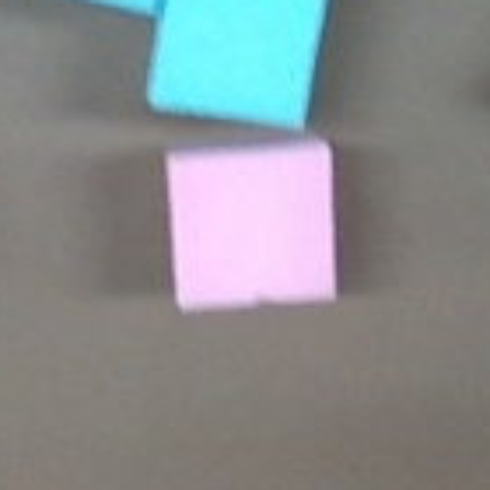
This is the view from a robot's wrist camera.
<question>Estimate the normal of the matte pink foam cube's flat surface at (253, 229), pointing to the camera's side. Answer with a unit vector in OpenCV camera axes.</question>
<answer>[0.06, 0.15, -0.99]</answer>
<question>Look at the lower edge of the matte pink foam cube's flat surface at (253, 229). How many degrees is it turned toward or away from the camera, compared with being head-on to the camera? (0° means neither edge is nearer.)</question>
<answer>Away by 8 degrees.</answer>
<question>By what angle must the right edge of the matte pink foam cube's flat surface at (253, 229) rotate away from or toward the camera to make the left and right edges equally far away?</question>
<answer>Turn it toward the camera by 4 degrees.</answer>
